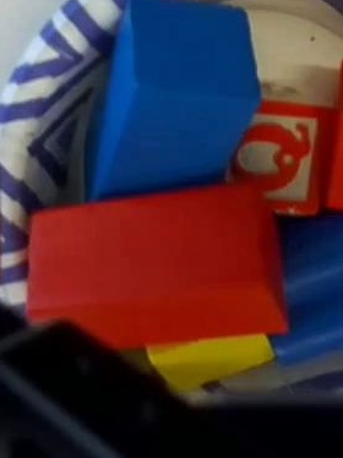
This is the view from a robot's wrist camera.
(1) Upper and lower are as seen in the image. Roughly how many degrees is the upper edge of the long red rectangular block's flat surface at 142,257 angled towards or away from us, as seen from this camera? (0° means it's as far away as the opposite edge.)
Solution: 18 deg away
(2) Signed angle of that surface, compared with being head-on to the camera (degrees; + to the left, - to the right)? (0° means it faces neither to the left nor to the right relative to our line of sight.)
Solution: 7
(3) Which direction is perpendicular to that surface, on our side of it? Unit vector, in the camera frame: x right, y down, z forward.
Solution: (-0.08, -0.34, -0.94)
